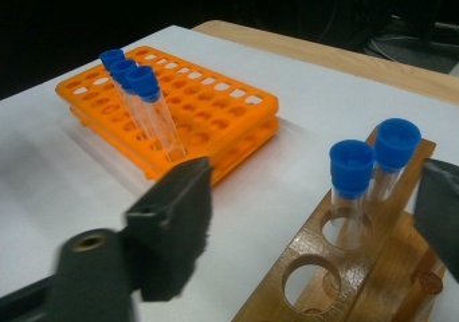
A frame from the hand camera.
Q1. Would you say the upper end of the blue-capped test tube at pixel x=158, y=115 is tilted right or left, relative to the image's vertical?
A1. left

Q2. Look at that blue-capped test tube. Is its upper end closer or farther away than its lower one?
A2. closer

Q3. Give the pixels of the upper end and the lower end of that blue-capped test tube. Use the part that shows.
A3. x=138, y=66 and x=177, y=160

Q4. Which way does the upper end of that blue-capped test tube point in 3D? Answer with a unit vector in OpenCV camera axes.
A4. (-0.13, -0.65, -0.75)

